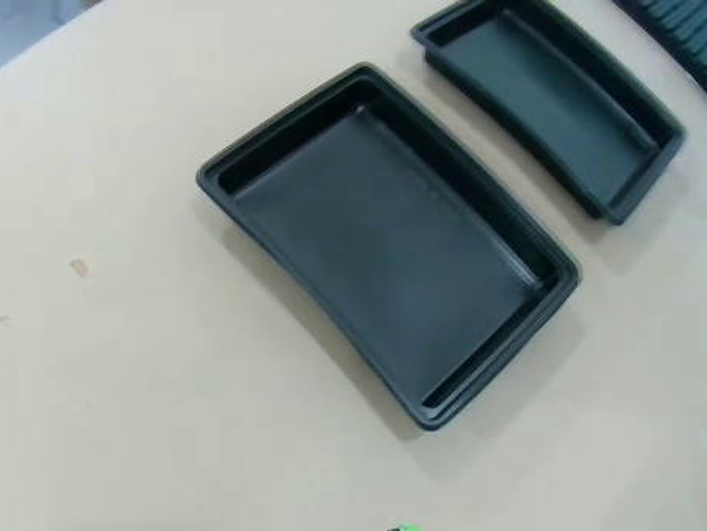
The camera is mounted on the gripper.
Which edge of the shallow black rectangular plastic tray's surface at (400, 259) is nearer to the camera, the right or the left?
Left.
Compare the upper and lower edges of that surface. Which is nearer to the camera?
Lower.
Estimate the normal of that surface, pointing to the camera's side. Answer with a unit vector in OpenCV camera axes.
x=0.17, y=-0.38, z=-0.91
